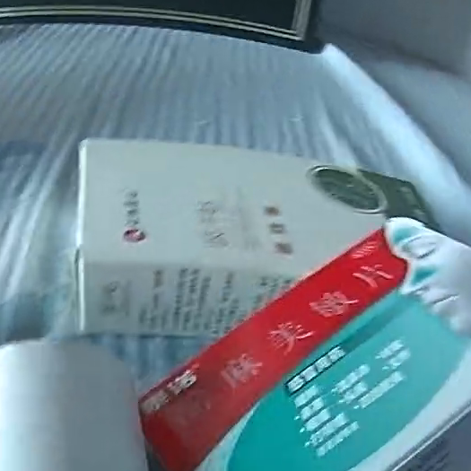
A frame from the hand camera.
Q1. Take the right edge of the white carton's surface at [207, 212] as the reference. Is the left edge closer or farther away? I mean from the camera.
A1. closer

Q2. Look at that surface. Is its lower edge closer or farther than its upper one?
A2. closer

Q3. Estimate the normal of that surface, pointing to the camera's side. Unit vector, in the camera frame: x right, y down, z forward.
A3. [0.19, -0.76, -0.62]

